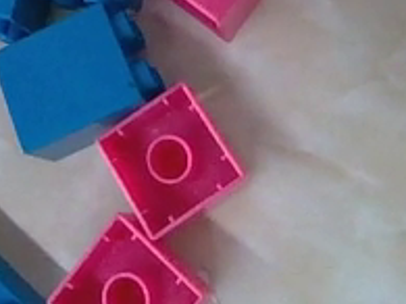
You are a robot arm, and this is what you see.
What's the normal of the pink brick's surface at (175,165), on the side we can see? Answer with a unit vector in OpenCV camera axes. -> (-0.11, -0.17, -0.98)
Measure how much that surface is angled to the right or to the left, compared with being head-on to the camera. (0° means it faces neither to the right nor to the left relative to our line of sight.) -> left by 8°
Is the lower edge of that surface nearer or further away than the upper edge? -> nearer
